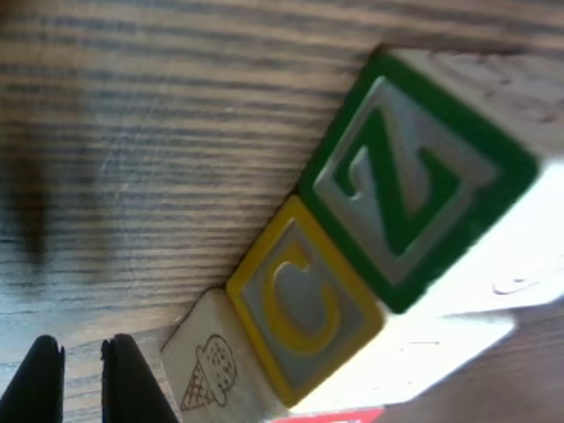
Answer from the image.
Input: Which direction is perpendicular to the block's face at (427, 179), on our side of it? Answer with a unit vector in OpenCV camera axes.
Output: x=-0.78, y=0.02, z=-0.62
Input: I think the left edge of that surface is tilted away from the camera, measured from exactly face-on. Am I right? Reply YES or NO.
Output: YES
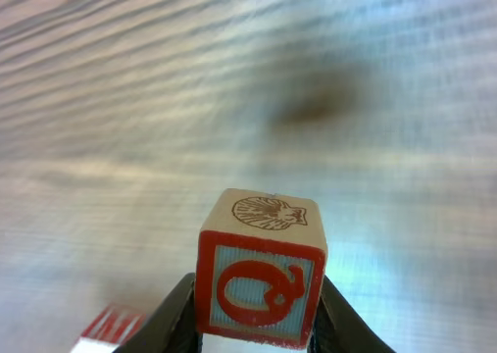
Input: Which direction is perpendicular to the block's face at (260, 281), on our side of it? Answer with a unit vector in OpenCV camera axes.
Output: x=-0.13, y=0.22, z=-0.97
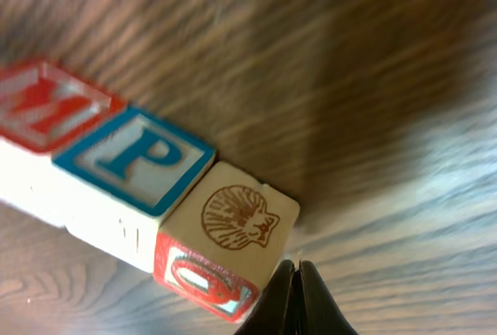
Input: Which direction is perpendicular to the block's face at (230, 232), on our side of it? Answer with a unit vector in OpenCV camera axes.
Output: x=0.23, y=-0.55, z=-0.80
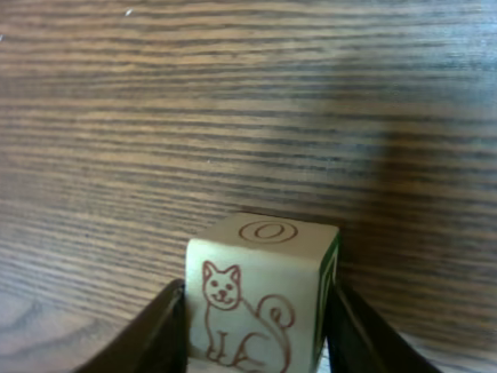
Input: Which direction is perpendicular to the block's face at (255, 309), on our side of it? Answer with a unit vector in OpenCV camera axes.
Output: x=-0.30, y=0.10, z=-0.95
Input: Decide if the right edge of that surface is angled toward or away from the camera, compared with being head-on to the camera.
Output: toward the camera
